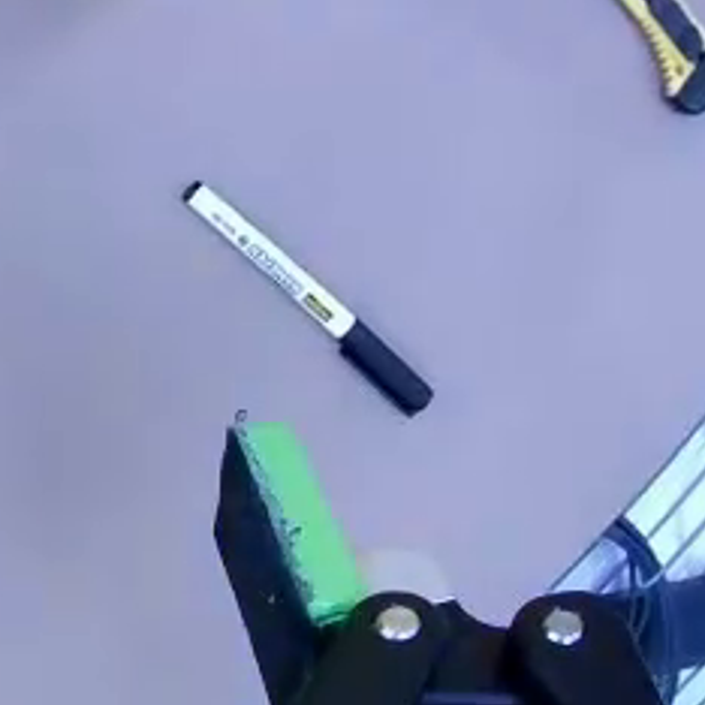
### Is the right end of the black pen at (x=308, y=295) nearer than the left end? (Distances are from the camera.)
no

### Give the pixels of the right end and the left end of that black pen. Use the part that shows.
(x=424, y=406) and (x=190, y=185)

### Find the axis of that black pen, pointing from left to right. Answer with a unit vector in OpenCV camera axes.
[0.71, 0.65, 0.27]

